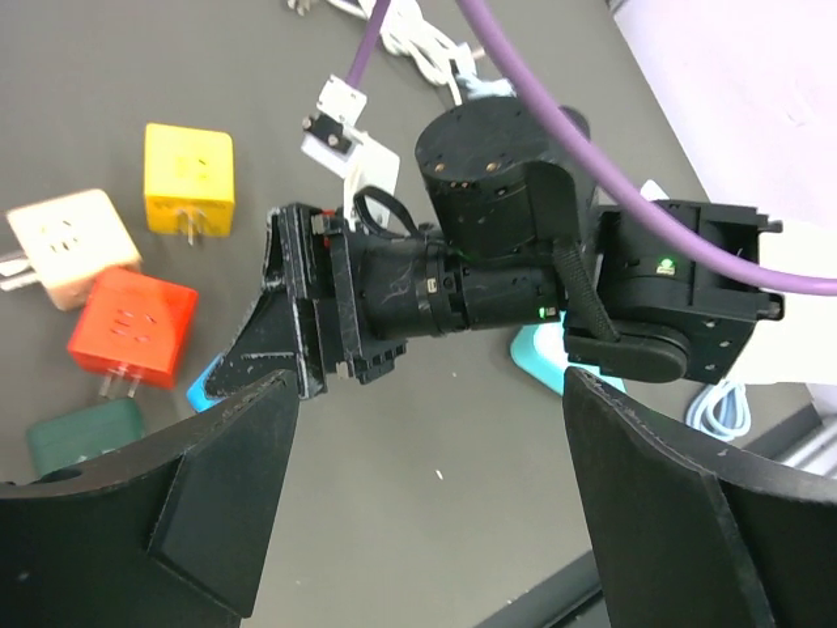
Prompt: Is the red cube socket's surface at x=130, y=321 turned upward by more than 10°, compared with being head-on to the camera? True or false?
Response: True.

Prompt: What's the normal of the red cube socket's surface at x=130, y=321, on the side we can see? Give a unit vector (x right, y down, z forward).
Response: x=0.41, y=-0.33, z=-0.85

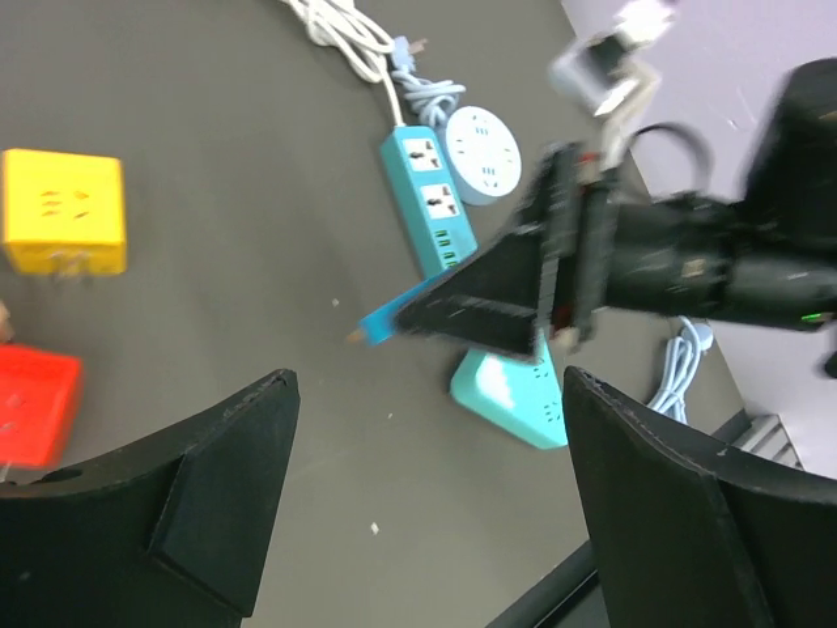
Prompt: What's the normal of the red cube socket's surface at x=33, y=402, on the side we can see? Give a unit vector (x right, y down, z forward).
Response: x=0.52, y=-0.26, z=-0.82

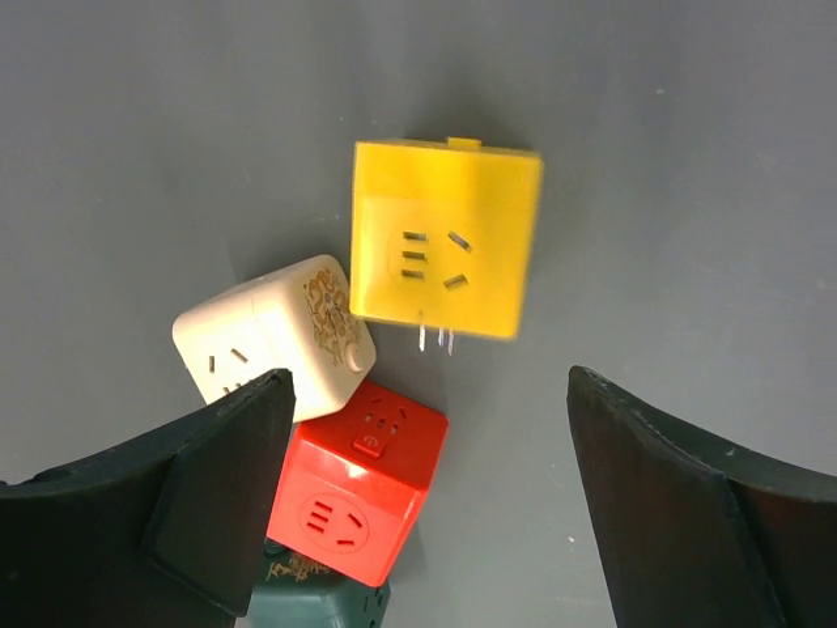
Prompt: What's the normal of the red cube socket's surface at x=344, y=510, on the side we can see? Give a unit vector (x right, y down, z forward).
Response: x=-0.21, y=0.32, z=-0.92

